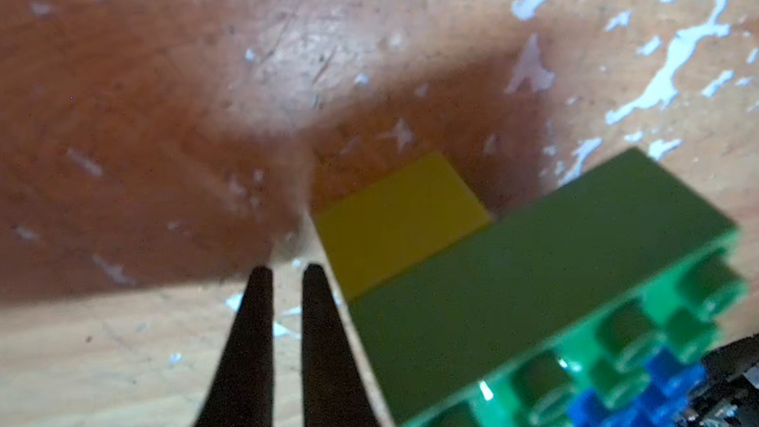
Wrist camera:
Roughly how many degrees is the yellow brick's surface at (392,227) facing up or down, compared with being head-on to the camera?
22° up.
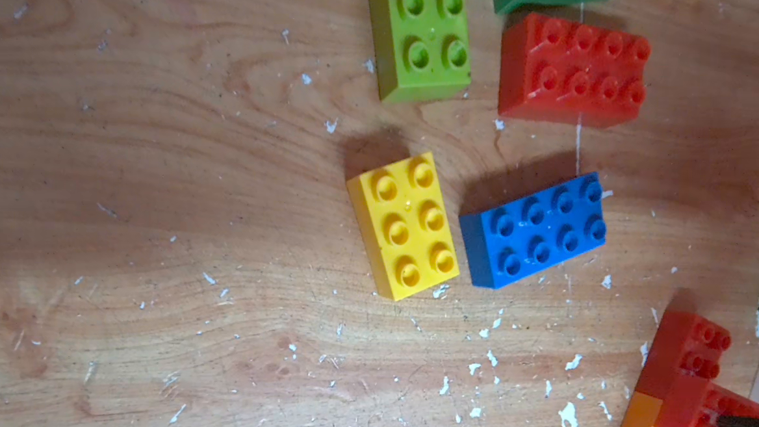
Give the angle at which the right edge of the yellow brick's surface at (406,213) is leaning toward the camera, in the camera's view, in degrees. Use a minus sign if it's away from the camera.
-22
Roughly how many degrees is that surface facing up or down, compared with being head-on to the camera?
5° up.
